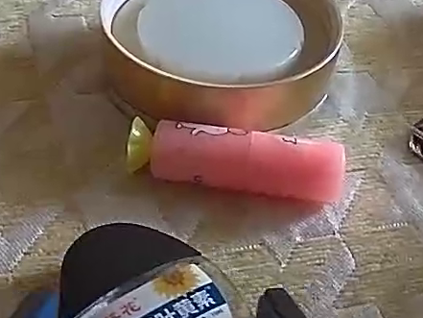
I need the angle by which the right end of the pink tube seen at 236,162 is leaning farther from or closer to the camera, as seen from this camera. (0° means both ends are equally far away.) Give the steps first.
Ends: right 345,181; left 127,142
Axis, left to right (right, down, forward): (0.98, 0.18, -0.03)
Result: 0°

